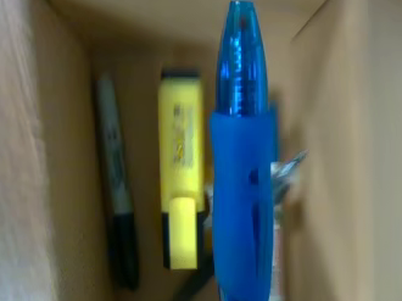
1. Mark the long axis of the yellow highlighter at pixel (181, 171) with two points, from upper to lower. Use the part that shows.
(179, 70) and (183, 269)
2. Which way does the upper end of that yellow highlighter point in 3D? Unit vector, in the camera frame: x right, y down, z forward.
x=-0.01, y=-1.00, z=0.06
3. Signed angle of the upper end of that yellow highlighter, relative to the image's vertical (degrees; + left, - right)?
1
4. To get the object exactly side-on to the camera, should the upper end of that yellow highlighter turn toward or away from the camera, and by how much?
0 deg.
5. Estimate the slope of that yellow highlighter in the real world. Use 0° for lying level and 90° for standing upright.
2 deg.
